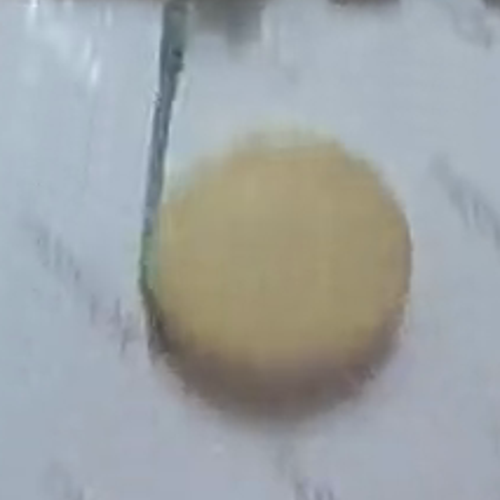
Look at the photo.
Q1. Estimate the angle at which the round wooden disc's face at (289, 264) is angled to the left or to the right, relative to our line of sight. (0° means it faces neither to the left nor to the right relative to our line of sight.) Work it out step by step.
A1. Normal (right, down, forward): (0.09, -0.21, -0.97)
Result: 7 deg right

